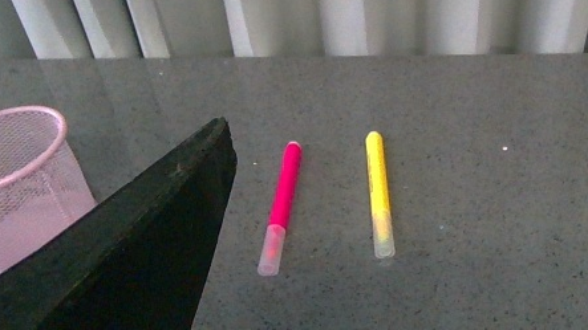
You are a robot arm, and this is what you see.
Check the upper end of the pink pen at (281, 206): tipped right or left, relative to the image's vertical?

Right.

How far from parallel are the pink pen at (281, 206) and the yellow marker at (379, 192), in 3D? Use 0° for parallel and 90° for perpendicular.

7 degrees.

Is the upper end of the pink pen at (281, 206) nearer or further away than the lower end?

Further away.

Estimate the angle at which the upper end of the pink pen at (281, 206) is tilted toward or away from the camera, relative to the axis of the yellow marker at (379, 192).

5 degrees toward.

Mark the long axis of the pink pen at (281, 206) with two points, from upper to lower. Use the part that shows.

(295, 142) and (266, 275)

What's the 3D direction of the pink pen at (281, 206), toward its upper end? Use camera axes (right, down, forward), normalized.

x=0.15, y=-0.76, z=0.63

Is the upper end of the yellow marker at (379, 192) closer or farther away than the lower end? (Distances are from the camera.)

Farther away.

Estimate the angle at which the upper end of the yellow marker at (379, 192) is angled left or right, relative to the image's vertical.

6 degrees left.

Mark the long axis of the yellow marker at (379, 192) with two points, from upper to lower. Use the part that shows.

(373, 131) and (385, 257)

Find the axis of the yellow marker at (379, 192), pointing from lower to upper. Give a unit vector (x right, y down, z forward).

x=0.04, y=-0.72, z=0.69

